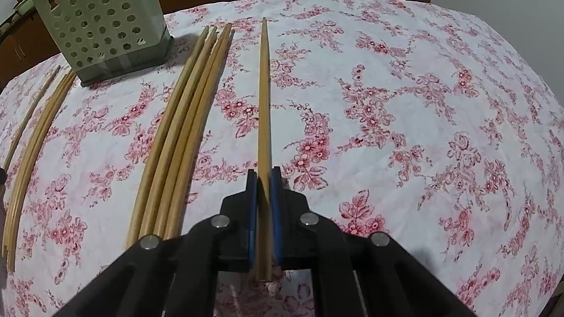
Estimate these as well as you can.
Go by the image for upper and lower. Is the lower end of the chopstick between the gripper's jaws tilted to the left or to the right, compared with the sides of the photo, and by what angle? 0 degrees
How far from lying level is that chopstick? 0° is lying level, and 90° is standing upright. 0 degrees
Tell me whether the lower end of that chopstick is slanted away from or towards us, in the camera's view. towards
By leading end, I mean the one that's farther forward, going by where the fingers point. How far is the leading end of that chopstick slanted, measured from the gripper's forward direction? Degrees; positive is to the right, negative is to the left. 0
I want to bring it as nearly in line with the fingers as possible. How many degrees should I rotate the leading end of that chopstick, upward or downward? turn it down by 35 degrees
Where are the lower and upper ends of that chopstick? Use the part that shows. [264, 280] and [264, 17]
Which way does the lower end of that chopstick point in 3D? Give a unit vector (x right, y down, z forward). [0.05, 0.86, -0.50]
